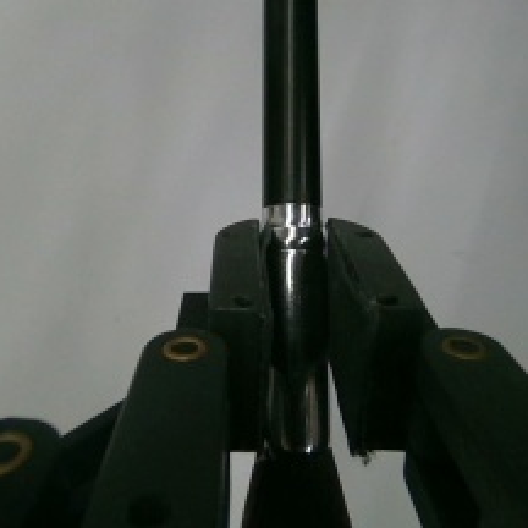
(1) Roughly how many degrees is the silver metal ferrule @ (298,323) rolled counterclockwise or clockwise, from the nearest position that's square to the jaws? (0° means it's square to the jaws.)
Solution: 2° counterclockwise.
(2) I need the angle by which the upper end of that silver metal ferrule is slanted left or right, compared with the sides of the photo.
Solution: 2° left.
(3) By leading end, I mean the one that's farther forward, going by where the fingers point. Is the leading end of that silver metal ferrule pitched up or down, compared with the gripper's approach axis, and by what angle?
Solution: 68° up.
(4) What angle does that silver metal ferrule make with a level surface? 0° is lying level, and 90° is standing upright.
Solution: 13°.
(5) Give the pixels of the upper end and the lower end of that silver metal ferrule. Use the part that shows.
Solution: (294,203) and (302,451)
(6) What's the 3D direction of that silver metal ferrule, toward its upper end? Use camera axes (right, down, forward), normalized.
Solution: (-0.03, -1.00, 0.03)
